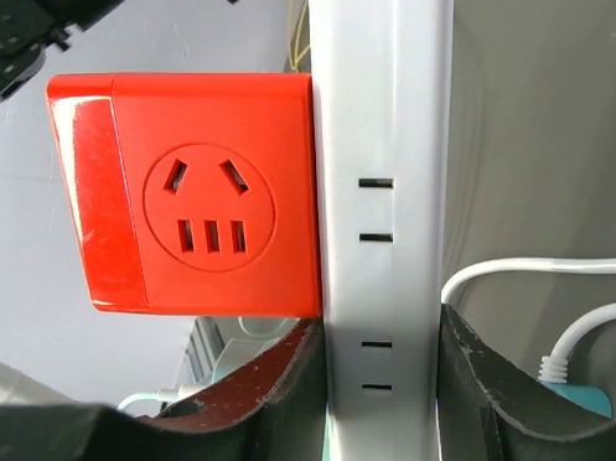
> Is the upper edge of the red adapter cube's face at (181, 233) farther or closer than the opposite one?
Closer.
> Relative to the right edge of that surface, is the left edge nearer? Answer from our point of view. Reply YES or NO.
NO
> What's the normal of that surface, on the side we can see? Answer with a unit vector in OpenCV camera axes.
x=-0.16, y=0.31, z=-0.94
